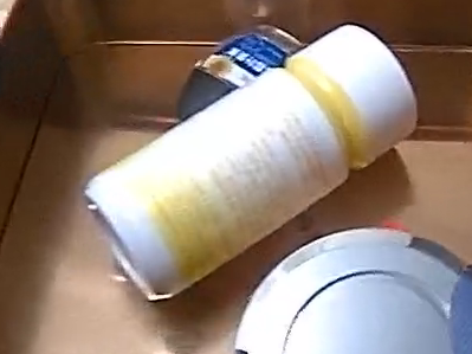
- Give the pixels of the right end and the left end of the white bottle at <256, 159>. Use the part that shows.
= <399, 62> and <112, 254>
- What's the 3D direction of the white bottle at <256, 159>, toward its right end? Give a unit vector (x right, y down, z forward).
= [0.80, -0.53, 0.29]
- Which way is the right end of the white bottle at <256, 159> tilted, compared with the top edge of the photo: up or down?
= Up.
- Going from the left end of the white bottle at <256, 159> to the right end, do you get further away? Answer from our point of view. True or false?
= True.
